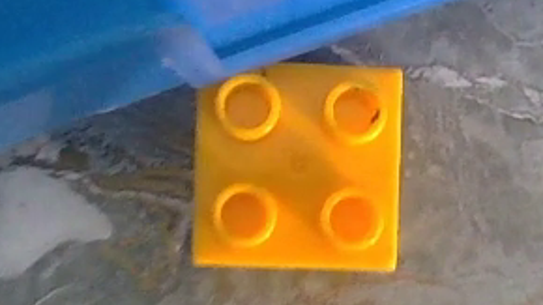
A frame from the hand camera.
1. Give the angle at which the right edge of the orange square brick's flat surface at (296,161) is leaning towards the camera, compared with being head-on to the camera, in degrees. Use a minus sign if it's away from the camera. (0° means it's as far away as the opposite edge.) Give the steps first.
Normal (right, down, forward): x=0.01, y=-0.10, z=-1.00
Result: -3
